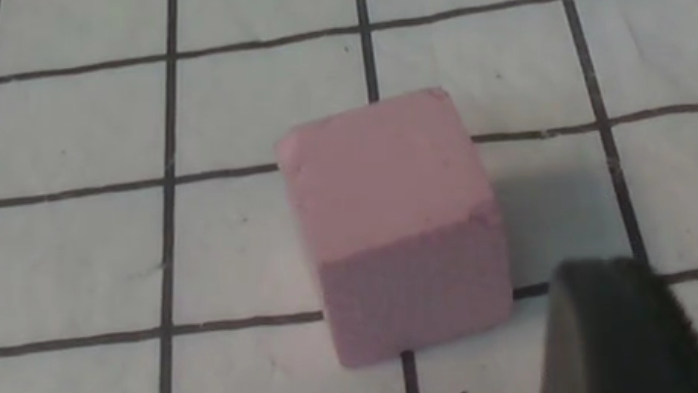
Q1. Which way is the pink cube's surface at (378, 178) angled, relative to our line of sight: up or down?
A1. up

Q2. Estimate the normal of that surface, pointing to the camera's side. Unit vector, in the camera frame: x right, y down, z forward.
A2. x=-0.12, y=-0.59, z=-0.80

